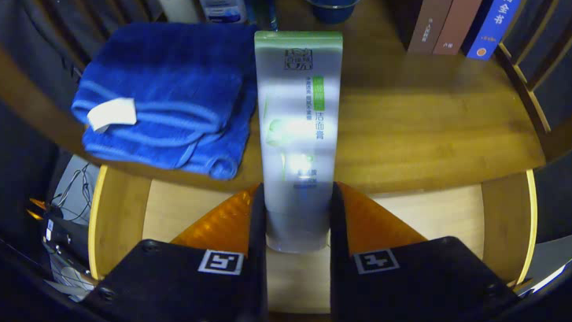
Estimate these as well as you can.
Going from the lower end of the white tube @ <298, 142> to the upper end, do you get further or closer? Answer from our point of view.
Closer

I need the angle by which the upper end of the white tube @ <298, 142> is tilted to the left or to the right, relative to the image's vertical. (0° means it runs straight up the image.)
0°

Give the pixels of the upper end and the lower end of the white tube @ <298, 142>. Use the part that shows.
<297, 31> and <299, 252>

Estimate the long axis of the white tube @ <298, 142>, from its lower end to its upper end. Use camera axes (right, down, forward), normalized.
x=-0.02, y=-0.88, z=-0.48

